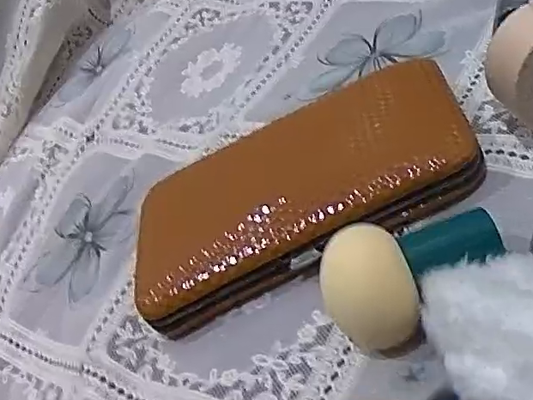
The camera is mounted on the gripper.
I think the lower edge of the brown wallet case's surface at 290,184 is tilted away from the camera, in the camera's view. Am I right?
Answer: no
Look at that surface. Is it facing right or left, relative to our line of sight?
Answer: left
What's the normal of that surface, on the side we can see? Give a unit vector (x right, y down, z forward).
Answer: x=-0.48, y=-0.63, z=-0.61
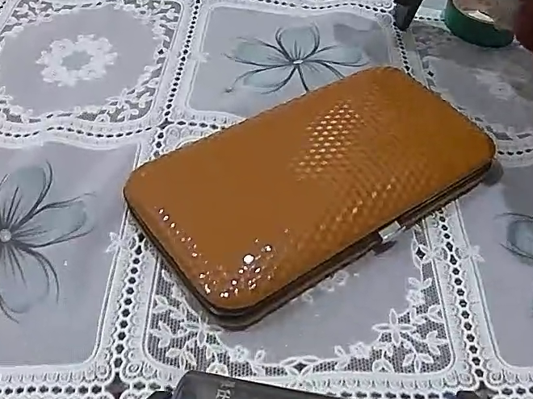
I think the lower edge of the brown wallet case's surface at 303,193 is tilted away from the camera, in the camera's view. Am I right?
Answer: no
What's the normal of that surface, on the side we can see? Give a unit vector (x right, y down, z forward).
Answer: x=0.04, y=-0.65, z=-0.76
